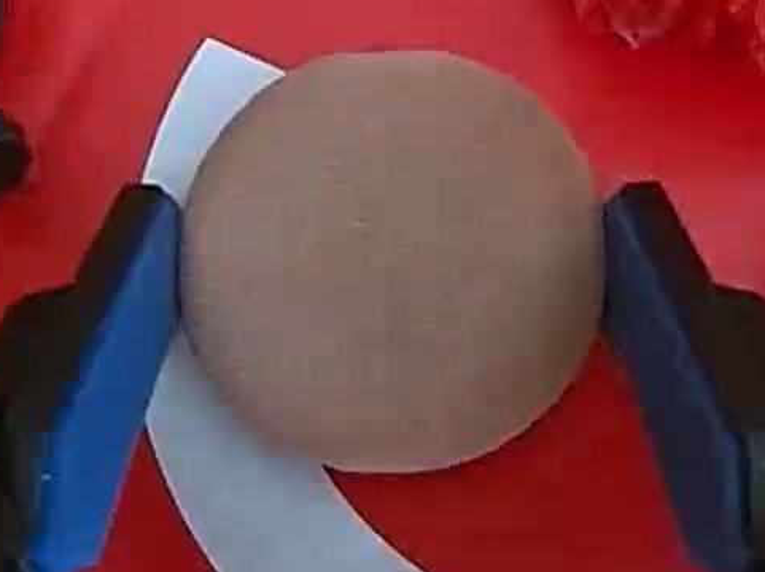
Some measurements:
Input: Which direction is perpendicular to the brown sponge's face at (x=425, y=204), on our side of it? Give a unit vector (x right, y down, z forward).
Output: (-0.05, -0.18, -0.98)
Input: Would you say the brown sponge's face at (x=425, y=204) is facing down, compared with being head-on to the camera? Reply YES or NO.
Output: NO
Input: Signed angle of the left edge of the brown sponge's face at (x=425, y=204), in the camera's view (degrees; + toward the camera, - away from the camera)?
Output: 0
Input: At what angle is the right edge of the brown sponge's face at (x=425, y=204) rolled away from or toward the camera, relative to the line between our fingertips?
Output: toward by 3 deg
